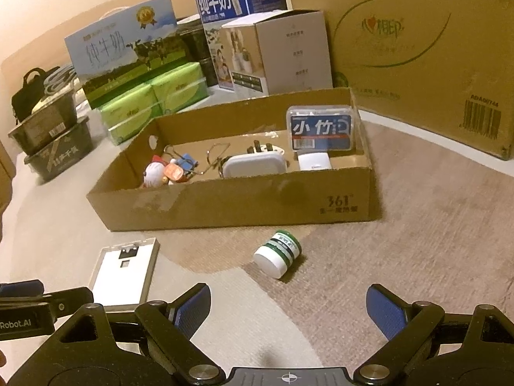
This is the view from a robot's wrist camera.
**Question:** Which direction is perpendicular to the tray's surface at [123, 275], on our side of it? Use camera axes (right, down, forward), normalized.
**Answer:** [-0.28, -0.75, -0.60]

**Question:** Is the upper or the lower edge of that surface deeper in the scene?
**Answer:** upper

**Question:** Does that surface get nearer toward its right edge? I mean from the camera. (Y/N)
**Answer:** Y

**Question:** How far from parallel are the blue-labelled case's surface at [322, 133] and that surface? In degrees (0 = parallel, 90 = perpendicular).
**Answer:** 86 deg

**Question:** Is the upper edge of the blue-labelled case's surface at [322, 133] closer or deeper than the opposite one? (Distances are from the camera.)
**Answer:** closer

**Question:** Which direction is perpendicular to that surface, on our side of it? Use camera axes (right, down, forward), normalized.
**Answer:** [-0.13, 0.59, -0.80]

